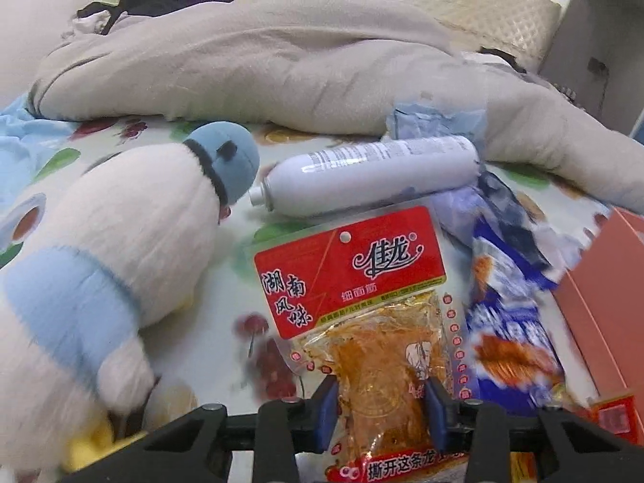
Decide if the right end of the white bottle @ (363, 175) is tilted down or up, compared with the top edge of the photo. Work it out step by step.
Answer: Ends: right (478, 159); left (250, 200)
Result: Up.
